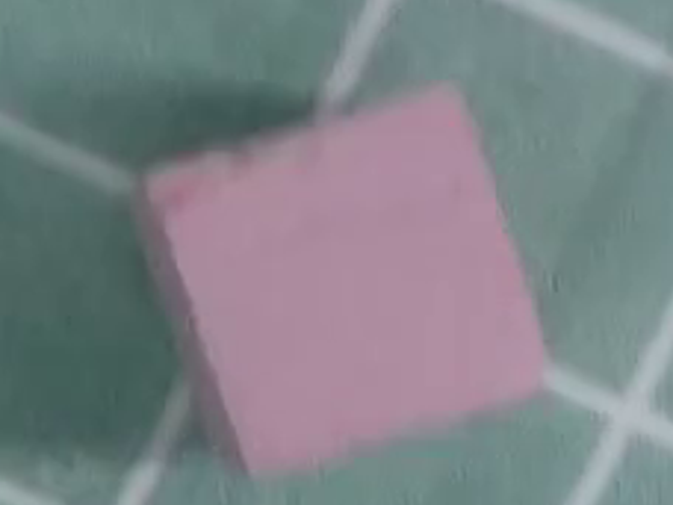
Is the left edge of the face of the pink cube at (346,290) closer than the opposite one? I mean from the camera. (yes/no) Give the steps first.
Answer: Normal (right, down, forward): x=0.14, y=-0.05, z=-0.99
Result: yes
